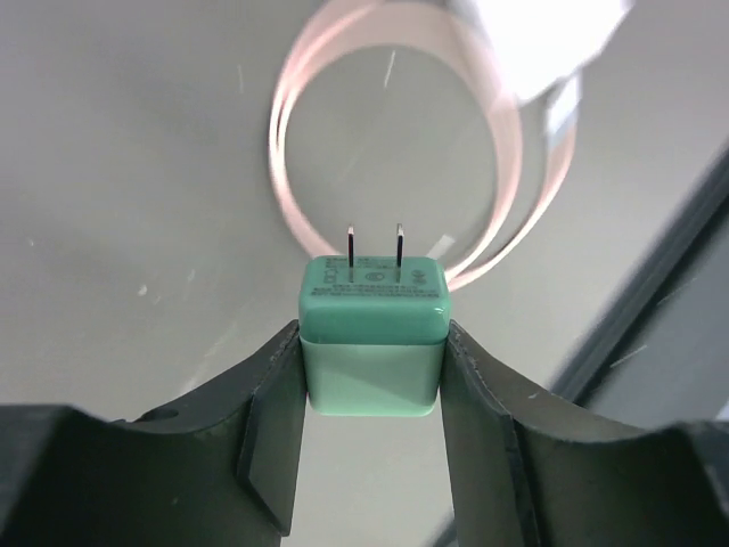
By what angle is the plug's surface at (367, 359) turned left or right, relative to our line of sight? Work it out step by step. Normal (right, down, forward): [-0.03, 0.56, -0.83]
Result: Left by 2 degrees
